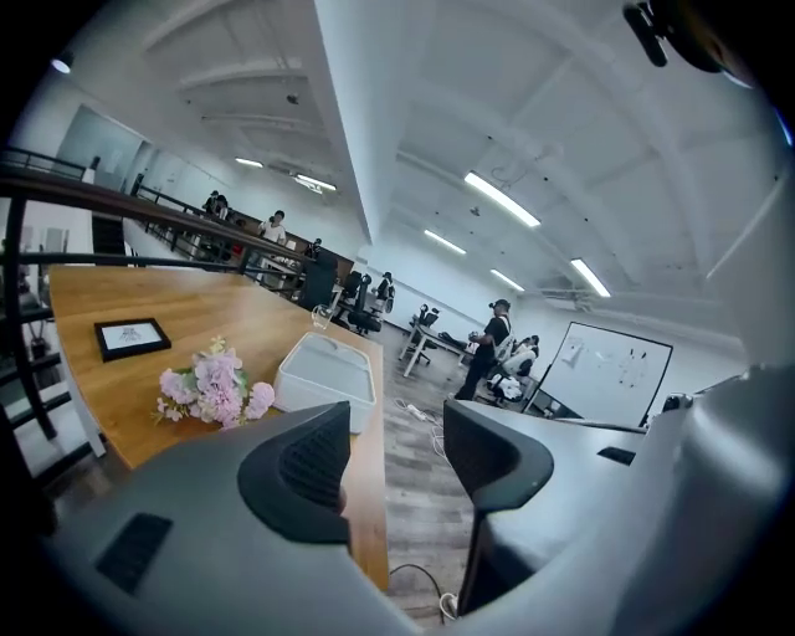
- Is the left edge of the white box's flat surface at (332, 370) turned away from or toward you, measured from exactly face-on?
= toward
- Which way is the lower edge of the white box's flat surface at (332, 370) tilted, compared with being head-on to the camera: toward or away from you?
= toward
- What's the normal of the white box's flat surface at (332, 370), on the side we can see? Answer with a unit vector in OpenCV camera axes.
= [0.46, -0.88, -0.11]
